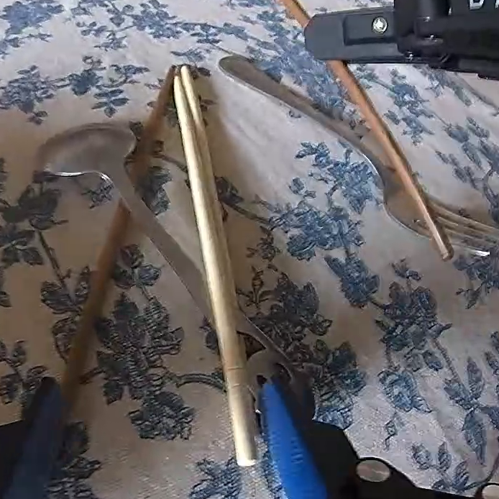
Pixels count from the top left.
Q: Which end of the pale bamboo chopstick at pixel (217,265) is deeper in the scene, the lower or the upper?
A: Upper.
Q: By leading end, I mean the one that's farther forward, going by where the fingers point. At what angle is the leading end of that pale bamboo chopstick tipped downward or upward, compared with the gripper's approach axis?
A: 43° up.
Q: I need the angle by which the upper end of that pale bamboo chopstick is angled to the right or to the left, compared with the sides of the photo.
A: 10° left.
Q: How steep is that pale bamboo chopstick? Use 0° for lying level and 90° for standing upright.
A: 1°.
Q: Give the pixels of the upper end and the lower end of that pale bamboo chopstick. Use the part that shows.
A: (178,66) and (247,466)
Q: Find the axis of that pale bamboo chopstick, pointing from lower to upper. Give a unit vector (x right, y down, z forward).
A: (-0.18, -0.82, 0.54)
